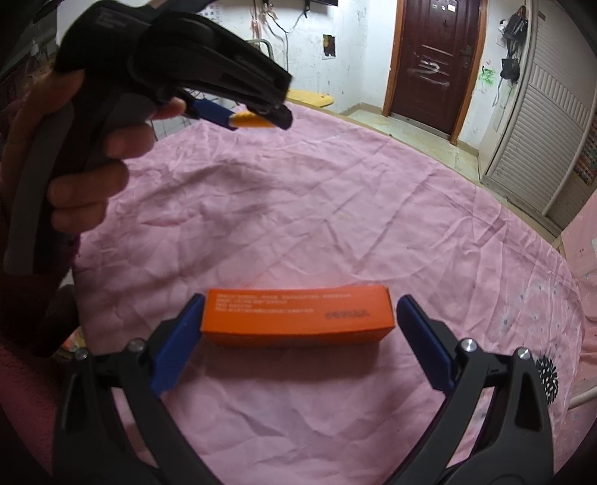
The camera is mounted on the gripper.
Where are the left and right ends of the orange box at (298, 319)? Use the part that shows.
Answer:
(201, 313) and (394, 314)
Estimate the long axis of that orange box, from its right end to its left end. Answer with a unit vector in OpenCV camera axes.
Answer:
x=-1.00, y=-0.01, z=-0.01
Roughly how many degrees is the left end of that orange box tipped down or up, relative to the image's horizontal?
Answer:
0 deg
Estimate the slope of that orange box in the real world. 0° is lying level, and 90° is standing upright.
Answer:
0 deg
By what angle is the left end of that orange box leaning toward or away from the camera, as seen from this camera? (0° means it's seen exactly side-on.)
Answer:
0 deg
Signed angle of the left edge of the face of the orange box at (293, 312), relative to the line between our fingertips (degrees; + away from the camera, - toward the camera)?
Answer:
-1
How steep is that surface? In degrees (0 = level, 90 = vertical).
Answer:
2 deg
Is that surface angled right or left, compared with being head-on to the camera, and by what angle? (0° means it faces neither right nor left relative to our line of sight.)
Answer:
1 deg left
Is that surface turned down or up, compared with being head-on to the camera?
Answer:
Up
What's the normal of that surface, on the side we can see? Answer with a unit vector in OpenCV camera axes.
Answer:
x=0.00, y=-0.63, z=-0.78
